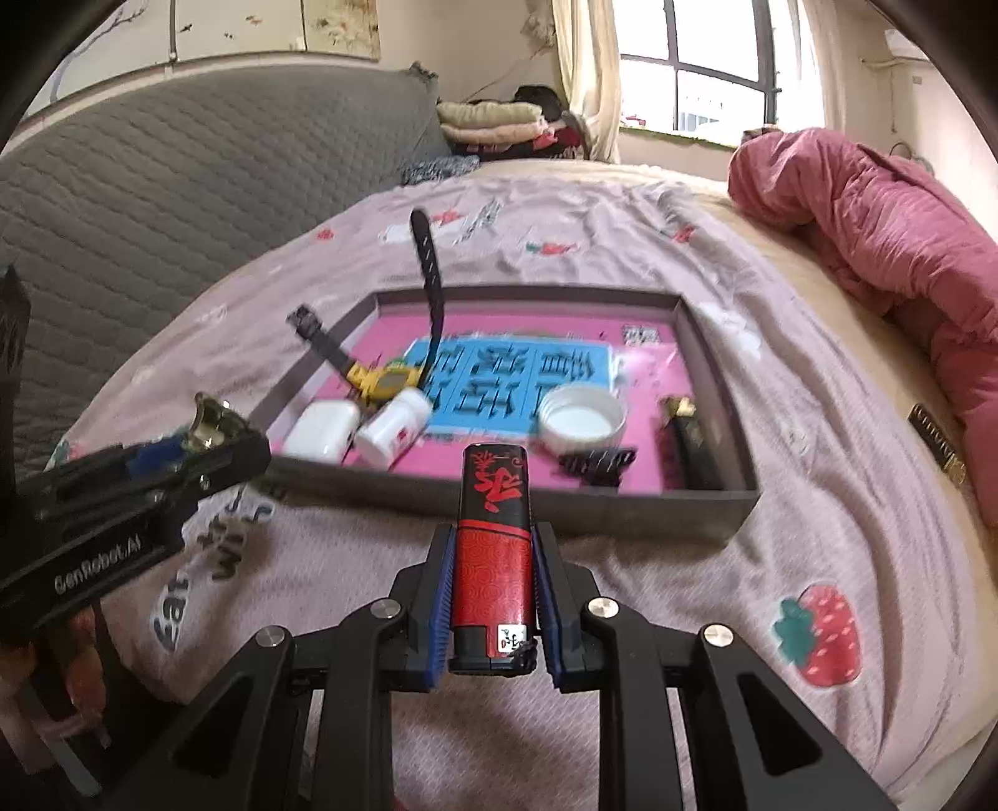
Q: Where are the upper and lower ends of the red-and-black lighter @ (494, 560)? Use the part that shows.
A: (494, 443) and (494, 675)
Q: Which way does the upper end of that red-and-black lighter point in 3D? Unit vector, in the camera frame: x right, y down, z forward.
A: [-0.01, -0.70, 0.71]
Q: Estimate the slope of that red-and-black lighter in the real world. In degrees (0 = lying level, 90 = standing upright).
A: 2°
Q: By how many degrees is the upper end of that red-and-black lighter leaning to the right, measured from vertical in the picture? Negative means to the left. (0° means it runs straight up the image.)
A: 0
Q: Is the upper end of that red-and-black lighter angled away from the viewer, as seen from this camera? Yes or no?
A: yes
